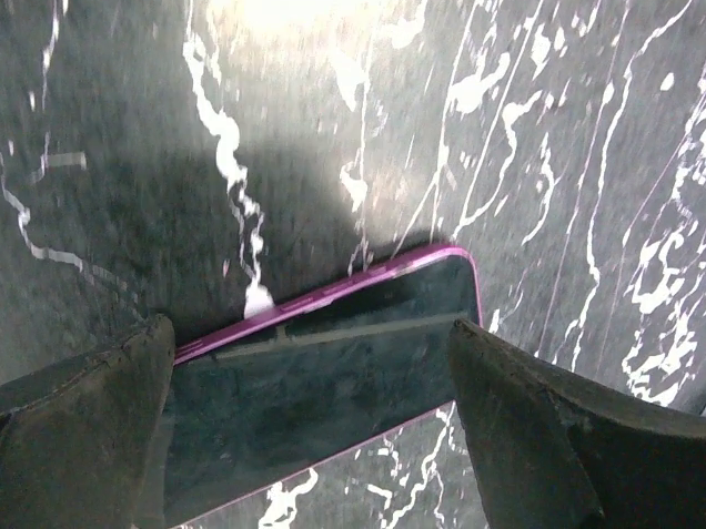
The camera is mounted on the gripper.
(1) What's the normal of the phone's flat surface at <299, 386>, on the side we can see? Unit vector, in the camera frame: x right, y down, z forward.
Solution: [0.39, 0.37, -0.84]
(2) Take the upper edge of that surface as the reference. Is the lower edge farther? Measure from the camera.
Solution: Yes.
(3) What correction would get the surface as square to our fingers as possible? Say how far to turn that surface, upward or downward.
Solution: Turn it 27 deg downward.
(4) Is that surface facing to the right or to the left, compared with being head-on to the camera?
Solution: To the right.
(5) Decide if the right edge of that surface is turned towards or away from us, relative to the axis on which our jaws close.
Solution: Away from us.
